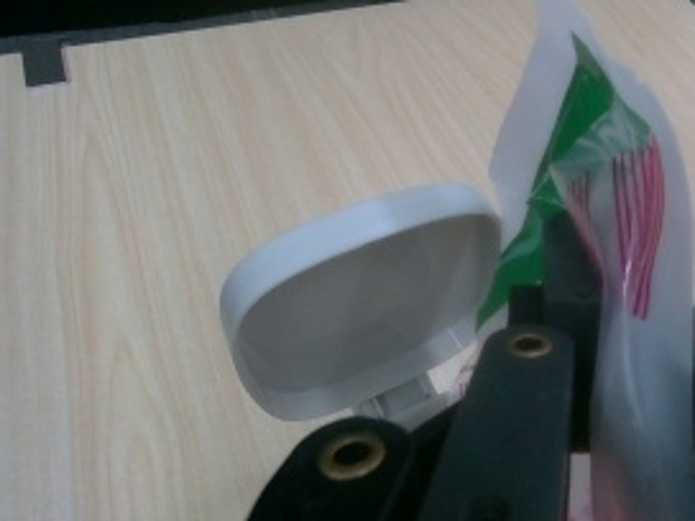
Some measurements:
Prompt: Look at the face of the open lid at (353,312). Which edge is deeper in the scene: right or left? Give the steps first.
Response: Normal (right, down, forward): x=0.37, y=0.76, z=-0.54
Result: right

